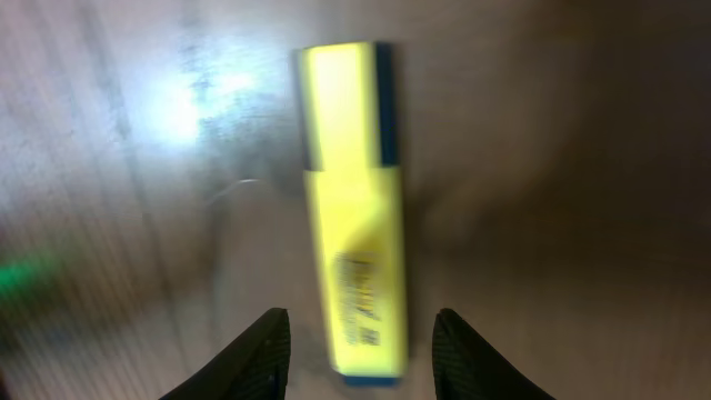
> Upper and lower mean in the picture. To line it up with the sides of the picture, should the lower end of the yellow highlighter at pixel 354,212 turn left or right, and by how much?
turn it left by 5 degrees
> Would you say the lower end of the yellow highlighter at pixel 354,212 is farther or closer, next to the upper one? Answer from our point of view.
farther
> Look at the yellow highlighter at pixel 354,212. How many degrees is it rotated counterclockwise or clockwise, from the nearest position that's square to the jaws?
counterclockwise by 5 degrees
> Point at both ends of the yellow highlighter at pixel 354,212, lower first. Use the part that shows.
368,386 and 339,43
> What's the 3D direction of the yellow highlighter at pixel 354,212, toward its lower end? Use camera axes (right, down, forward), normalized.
x=0.08, y=0.94, z=0.34
